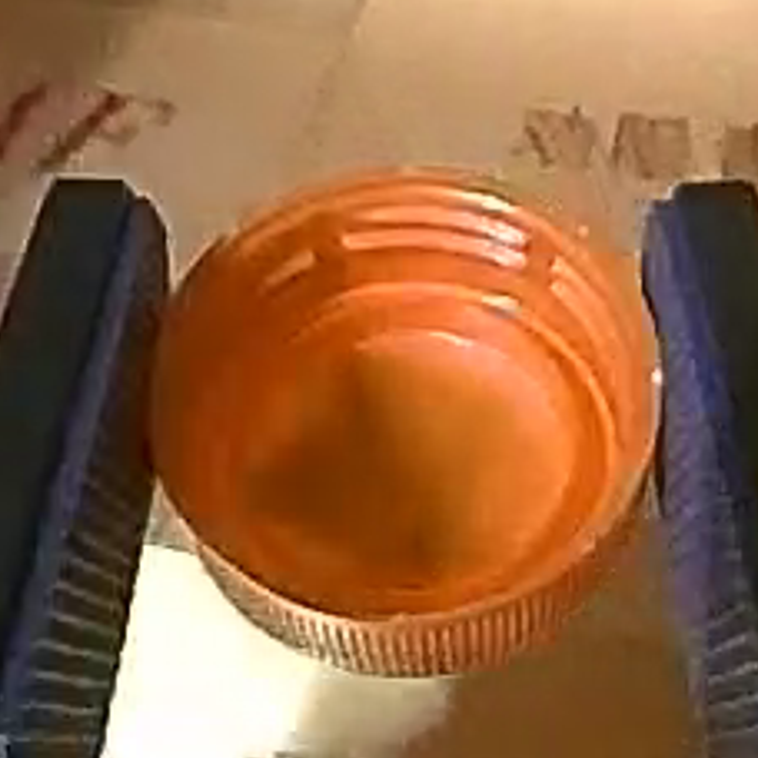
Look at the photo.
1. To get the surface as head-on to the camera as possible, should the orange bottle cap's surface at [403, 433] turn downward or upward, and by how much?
turn it 20° downward
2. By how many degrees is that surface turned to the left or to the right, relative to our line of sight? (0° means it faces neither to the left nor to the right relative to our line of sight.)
2° to the left
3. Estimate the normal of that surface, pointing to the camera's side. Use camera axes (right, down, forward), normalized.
x=-0.04, y=-0.37, z=-0.93
